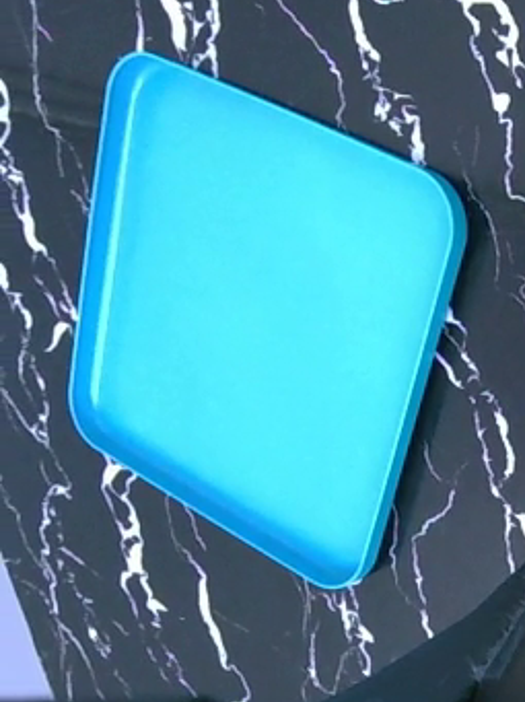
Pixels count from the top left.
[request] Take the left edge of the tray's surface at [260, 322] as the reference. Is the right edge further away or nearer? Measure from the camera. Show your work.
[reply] Normal (right, down, forward): [-0.73, 0.09, -0.68]
Result: Nearer.
